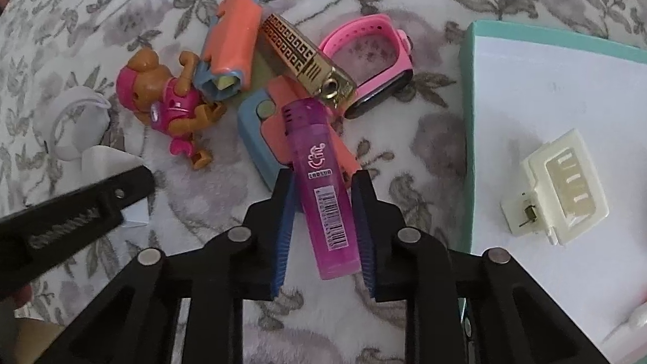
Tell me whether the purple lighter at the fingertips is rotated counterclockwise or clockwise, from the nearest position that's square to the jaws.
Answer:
counterclockwise
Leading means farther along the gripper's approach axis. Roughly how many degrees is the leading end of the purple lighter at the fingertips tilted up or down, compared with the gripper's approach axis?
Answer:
up by 47 deg
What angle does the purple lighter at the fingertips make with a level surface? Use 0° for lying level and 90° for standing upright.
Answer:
3 deg
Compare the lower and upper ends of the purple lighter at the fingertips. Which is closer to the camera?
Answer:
lower
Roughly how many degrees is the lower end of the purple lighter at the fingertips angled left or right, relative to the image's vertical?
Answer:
right by 15 deg
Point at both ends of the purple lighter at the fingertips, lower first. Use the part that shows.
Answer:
column 345, row 275 and column 299, row 99
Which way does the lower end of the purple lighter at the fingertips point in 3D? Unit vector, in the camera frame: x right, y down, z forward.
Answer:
x=0.25, y=0.95, z=-0.20
